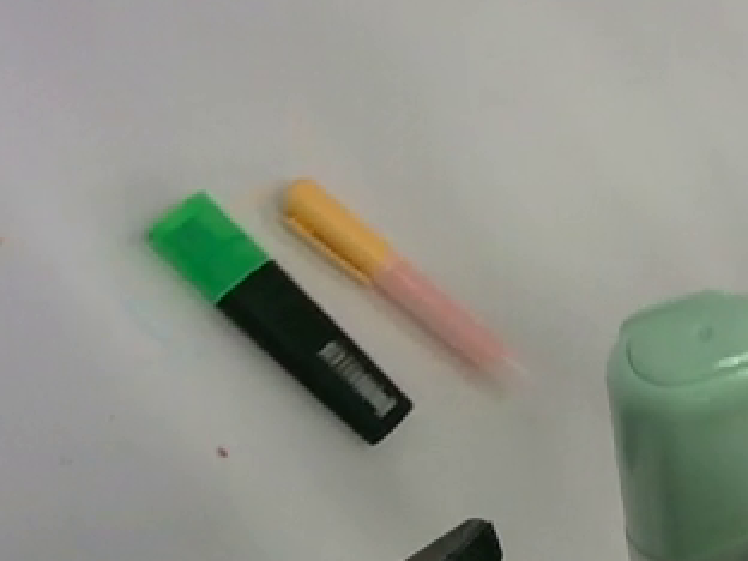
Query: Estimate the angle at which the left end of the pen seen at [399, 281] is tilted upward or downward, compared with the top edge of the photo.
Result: 39 degrees upward
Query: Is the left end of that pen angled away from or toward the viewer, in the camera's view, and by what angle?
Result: 7 degrees toward the viewer
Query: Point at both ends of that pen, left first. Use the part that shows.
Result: [286, 191] and [503, 364]
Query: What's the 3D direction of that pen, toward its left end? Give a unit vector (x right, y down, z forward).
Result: (-0.77, -0.63, -0.11)
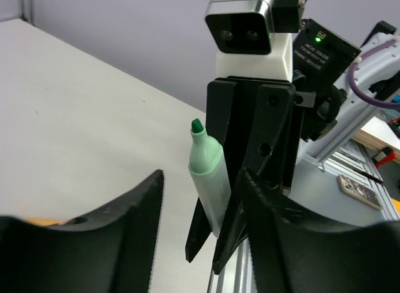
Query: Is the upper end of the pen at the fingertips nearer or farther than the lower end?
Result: nearer
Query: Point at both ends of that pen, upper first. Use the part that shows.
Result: [197, 118] and [221, 237]
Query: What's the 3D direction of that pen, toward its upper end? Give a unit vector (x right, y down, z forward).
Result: (-0.17, -0.78, -0.61)
